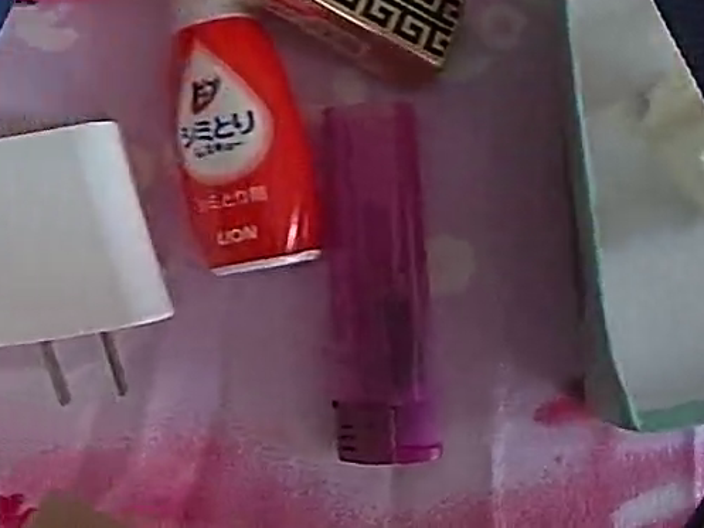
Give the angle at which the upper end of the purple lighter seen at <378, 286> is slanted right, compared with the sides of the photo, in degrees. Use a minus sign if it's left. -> -2
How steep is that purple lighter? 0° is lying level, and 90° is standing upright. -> 3 degrees
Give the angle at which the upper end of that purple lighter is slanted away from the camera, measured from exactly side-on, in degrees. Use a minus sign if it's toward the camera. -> -2
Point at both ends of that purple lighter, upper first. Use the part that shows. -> <370, 104> and <385, 465>
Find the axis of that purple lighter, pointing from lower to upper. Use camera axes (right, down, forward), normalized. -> (-0.04, -1.00, -0.01)
